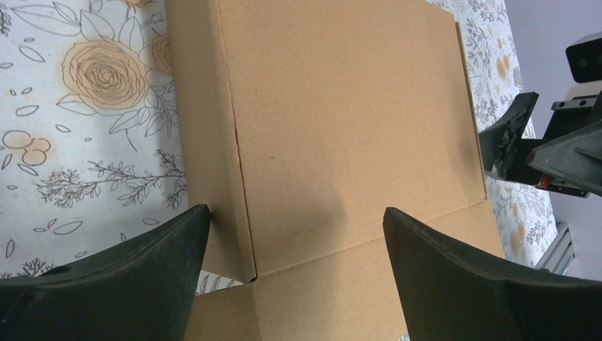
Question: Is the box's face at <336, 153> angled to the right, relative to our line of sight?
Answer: Yes.

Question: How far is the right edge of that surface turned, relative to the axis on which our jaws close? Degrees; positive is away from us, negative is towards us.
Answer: 37

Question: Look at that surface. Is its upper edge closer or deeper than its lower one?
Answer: Deeper.

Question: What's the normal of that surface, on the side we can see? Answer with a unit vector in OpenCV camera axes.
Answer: x=0.59, y=-0.17, z=-0.79

